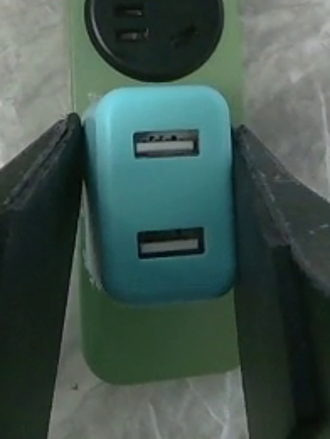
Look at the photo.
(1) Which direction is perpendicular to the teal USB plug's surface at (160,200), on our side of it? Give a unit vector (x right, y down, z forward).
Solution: [0.07, 0.14, -0.99]
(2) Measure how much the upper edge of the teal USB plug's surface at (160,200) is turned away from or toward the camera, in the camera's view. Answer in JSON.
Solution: {"direction": "toward", "degrees": 6}
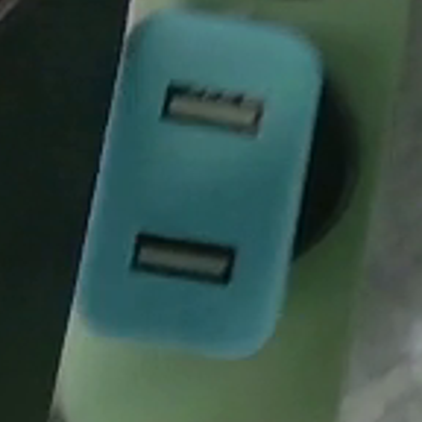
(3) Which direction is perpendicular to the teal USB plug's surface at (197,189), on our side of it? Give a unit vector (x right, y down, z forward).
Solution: [-0.02, 0.14, -0.99]
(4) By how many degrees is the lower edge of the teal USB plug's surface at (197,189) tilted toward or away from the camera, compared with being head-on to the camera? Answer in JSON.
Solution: {"direction": "away", "degrees": 7}
